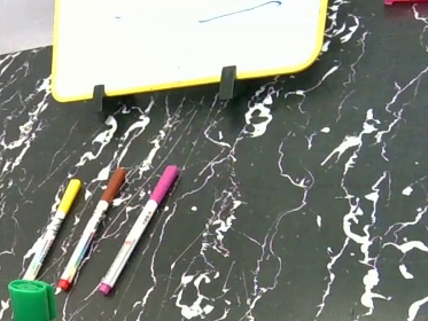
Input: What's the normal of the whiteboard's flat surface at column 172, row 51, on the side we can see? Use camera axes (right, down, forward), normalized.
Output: (-0.32, -0.20, -0.93)
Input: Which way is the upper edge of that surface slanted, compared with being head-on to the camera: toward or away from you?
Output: away
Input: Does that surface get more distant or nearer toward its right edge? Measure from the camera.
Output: nearer
